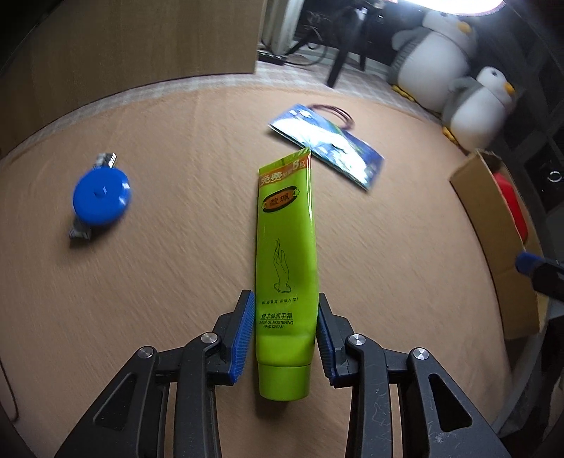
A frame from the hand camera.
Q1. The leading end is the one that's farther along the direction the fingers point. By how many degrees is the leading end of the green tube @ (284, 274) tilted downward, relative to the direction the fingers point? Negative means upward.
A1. -53

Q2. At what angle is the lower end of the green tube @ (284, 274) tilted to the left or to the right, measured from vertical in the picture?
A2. 0°

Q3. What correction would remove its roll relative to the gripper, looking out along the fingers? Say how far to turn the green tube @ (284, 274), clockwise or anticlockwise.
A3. 0°

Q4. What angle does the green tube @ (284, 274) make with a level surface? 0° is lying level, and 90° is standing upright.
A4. 1°

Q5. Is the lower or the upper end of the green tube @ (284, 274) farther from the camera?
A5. the upper end

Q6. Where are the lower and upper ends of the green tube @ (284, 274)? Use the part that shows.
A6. (283, 401) and (284, 147)

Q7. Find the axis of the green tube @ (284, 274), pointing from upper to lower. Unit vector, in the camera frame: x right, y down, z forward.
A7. [-0.01, 0.91, -0.42]

